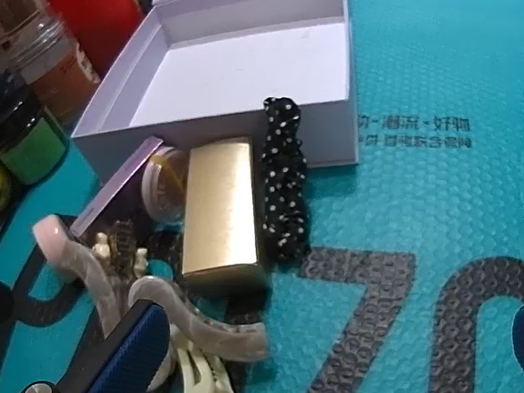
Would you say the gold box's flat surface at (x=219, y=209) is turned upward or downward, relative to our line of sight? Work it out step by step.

Normal (right, down, forward): [-0.24, -0.59, -0.77]
Result: Upward.

